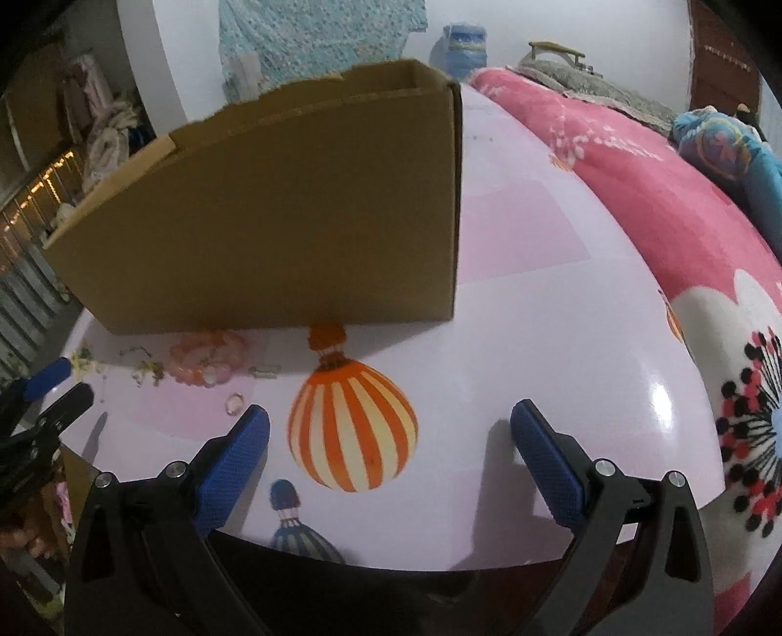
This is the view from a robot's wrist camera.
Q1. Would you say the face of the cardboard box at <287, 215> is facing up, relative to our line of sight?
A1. No.

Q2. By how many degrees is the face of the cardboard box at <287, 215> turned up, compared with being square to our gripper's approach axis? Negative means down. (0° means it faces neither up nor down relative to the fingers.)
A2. -41

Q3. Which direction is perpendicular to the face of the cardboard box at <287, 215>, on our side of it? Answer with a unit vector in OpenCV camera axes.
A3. [-0.02, 0.82, -0.57]

